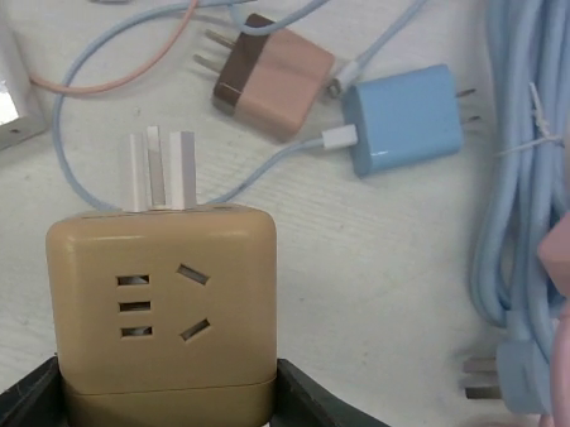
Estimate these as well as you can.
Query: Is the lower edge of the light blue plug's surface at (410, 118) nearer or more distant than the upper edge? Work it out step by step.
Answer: Normal (right, down, forward): (0.16, -0.09, -0.98)
Result: Nearer
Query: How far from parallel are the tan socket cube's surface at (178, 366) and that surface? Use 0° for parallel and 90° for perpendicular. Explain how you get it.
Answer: Normal (right, down, forward): (0.25, 0.06, -0.97)
Other normal: (0.16, -0.09, -0.98)
Result: 10 deg
